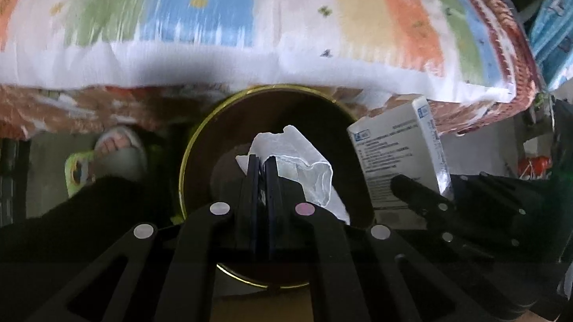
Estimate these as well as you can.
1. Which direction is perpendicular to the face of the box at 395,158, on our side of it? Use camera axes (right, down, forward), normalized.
x=-0.78, y=0.34, z=-0.52
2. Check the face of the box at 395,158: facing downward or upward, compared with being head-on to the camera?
down
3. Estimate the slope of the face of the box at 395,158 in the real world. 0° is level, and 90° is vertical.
77°
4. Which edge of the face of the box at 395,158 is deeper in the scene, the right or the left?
the left edge
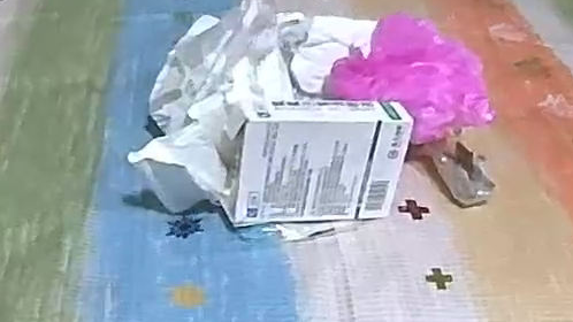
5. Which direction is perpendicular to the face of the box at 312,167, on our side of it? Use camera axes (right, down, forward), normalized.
x=0.26, y=0.53, z=-0.81
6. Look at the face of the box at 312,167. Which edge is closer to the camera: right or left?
the left edge
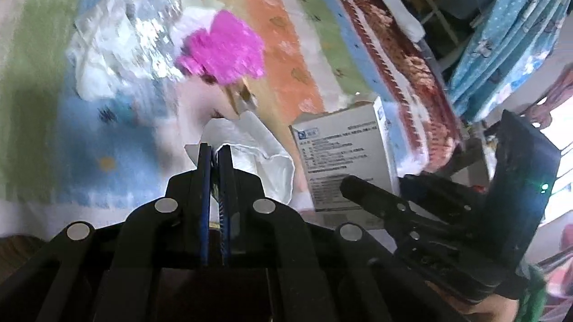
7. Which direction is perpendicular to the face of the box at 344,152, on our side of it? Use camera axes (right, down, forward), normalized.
x=-0.47, y=0.46, z=-0.76
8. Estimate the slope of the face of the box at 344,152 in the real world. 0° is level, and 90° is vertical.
83°
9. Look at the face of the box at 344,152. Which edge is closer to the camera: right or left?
the right edge
